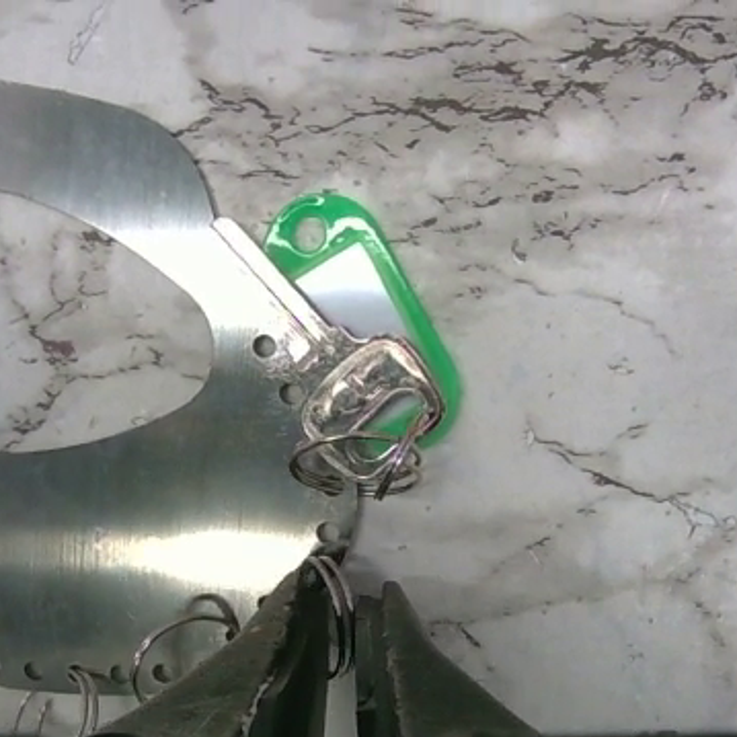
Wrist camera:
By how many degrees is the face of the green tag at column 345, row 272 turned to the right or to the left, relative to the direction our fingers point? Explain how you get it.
Normal (right, down, forward): [-0.20, 0.03, -0.98]
Fingers: [0.00, -0.65, 0.76]
Result: Left by 13 deg.

